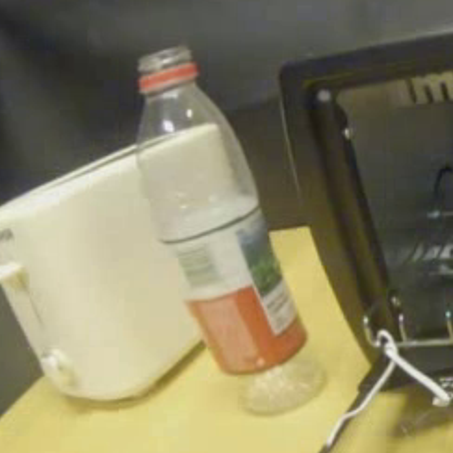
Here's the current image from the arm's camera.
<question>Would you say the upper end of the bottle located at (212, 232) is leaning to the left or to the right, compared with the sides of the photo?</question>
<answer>to the left</answer>
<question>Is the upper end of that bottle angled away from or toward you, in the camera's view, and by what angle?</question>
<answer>toward me by 9°</answer>
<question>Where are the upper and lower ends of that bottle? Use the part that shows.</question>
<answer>(162, 50) and (293, 406)</answer>
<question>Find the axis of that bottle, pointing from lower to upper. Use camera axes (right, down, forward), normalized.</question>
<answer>[-0.34, -0.93, -0.14]</answer>
